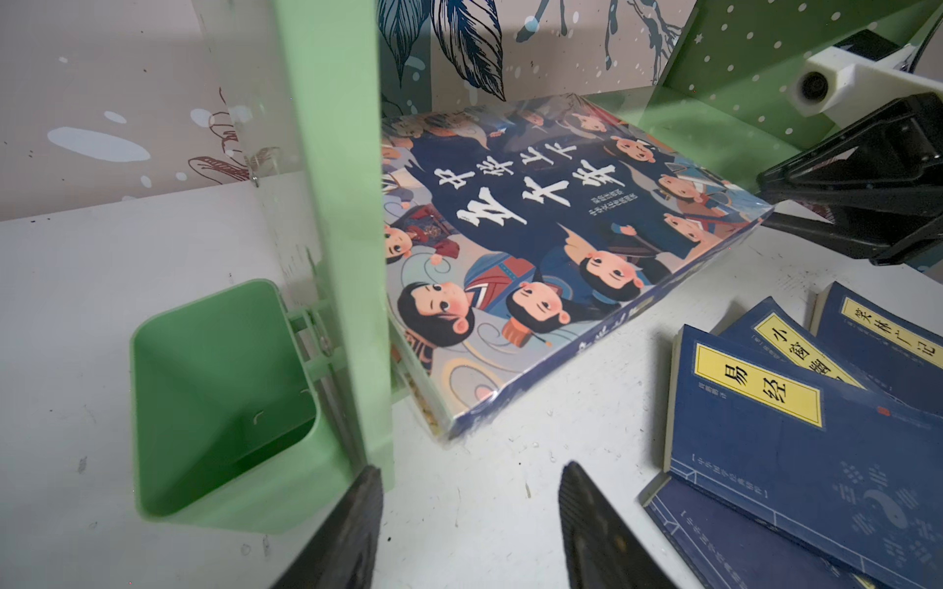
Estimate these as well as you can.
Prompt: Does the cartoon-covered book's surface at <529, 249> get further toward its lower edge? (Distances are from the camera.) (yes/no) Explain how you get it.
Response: Normal (right, down, forward): x=0.12, y=-0.66, z=-0.74
Result: No.

